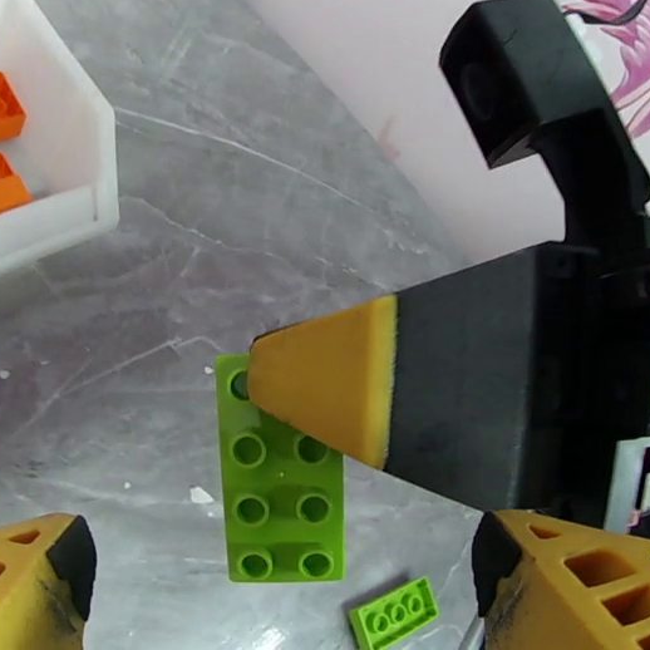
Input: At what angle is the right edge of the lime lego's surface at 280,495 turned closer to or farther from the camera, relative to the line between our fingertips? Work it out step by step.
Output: Normal (right, down, forward): x=0.09, y=0.02, z=-1.00
Line between the fingertips: x=1.00, y=0.00, z=0.08
Result: 0°.
